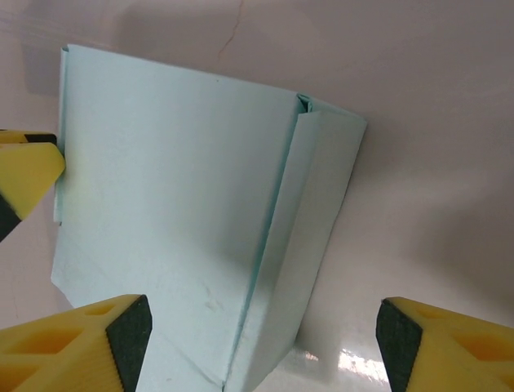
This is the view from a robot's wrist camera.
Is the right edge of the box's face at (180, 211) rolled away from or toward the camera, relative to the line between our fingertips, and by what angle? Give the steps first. Normal (right, down, forward): (-0.61, 0.08, -0.79)
Line between the fingertips: (1.00, 0.01, -0.02)
Result: Toward by 37 deg
